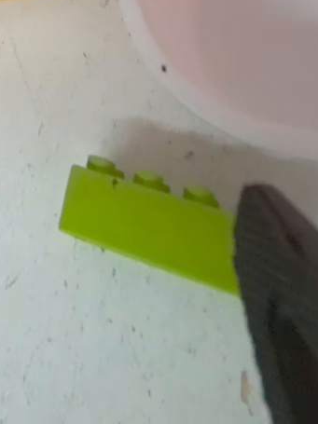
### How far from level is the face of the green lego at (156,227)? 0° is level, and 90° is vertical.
1 deg.

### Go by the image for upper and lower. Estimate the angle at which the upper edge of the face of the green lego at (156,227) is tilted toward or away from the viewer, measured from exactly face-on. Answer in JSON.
{"direction": "away", "degrees": 4}

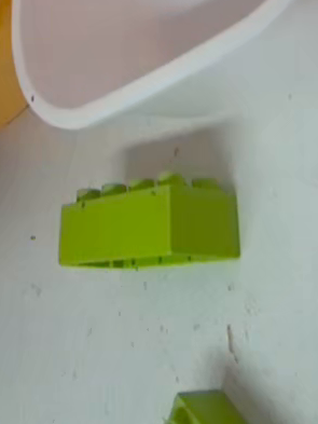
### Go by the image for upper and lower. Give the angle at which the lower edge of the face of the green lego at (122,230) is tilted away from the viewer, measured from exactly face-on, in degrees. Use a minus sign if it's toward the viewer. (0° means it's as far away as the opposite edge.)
-5

